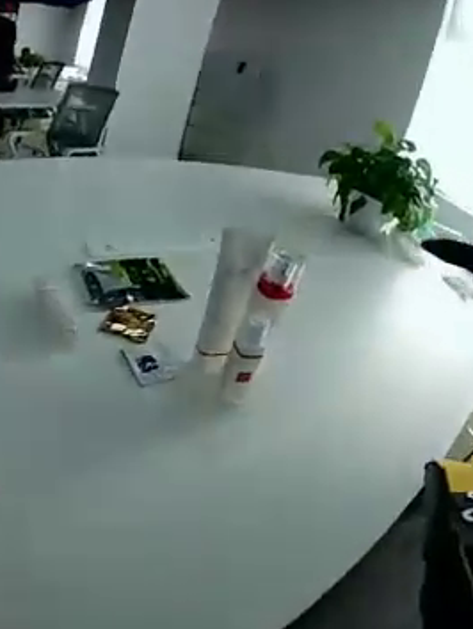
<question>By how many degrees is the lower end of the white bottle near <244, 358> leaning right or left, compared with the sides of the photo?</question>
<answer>19 degrees left</answer>
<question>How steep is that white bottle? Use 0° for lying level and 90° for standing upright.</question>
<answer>84 degrees</answer>
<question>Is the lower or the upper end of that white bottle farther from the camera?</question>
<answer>Lower</answer>
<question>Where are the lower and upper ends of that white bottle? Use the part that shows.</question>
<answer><229, 402> and <258, 315></answer>
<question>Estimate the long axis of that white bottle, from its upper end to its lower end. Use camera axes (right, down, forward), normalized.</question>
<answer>x=-0.25, y=0.85, z=0.47</answer>
